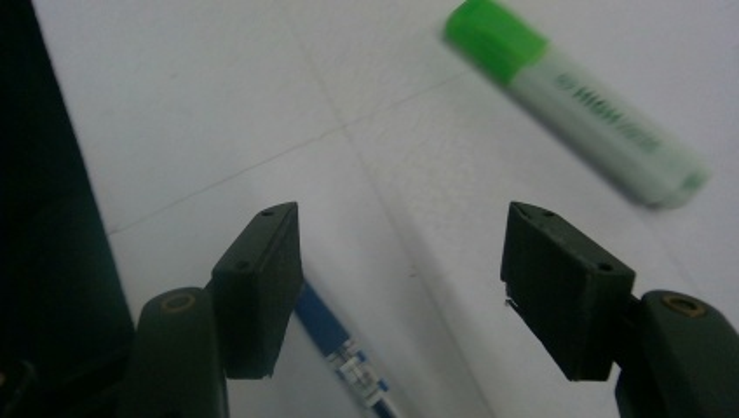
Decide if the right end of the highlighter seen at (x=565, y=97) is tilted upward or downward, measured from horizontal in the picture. Downward.
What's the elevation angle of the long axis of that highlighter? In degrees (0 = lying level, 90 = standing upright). 0°.
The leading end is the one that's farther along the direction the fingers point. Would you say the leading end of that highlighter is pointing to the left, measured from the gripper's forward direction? Yes.
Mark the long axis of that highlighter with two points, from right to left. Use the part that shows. (x=689, y=198) and (x=455, y=9)
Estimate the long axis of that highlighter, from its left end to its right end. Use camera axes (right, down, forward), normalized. x=0.70, y=0.69, z=-0.19
